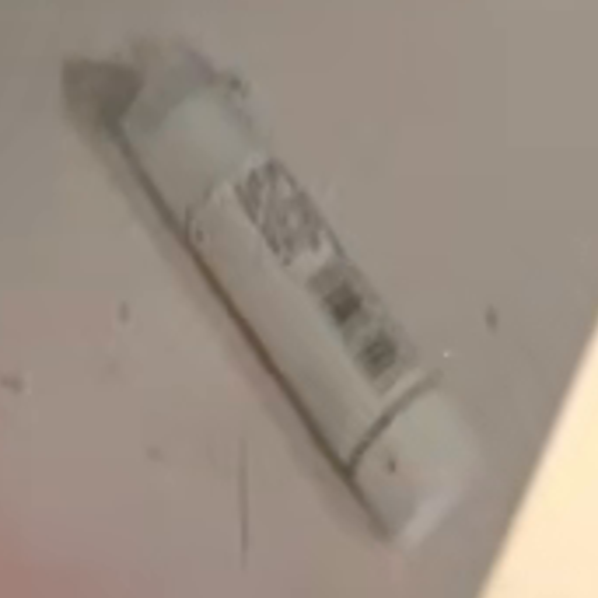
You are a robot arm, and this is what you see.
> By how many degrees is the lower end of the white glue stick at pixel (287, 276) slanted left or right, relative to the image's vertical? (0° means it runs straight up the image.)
Right by 34 degrees.
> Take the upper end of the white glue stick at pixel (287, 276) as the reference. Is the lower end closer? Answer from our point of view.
Yes.
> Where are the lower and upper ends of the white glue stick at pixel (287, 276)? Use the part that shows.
(447, 513) and (138, 56)
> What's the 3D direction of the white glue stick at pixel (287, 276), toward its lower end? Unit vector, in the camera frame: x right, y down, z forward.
[0.61, 0.75, -0.27]
